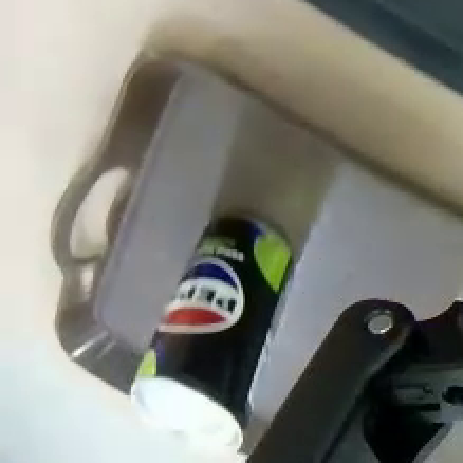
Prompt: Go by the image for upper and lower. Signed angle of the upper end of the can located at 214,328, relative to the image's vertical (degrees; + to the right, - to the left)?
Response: 21

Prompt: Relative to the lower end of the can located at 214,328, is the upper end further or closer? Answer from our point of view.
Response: Further

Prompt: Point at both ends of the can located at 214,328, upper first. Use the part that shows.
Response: 258,221 and 176,435

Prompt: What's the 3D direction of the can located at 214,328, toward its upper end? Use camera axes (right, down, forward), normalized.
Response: [0.35, -0.68, 0.65]

